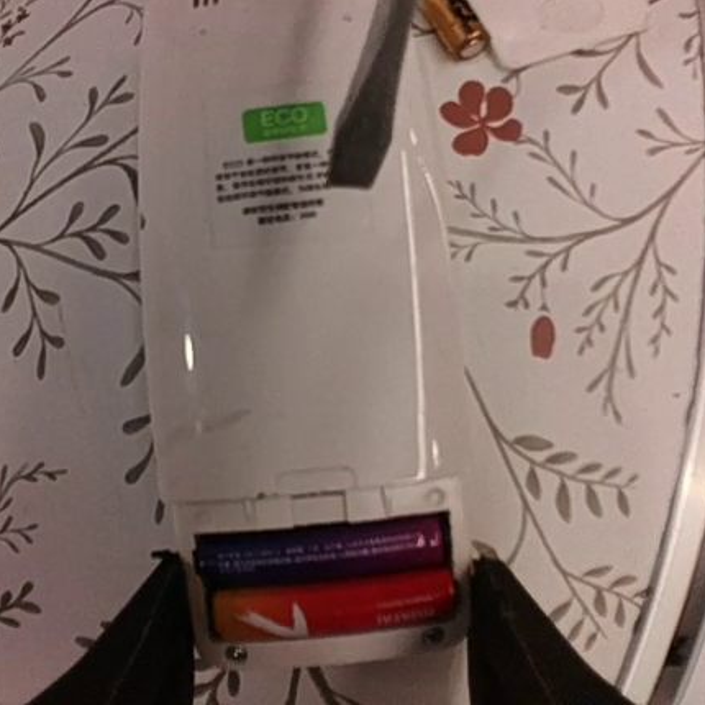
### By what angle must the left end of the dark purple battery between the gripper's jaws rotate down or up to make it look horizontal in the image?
Turn it 7 degrees up

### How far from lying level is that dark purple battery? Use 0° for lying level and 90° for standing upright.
5 degrees

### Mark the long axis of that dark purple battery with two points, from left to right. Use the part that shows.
(195,565) and (448,536)

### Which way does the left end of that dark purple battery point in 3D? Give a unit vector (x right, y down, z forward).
[-0.99, 0.12, -0.07]

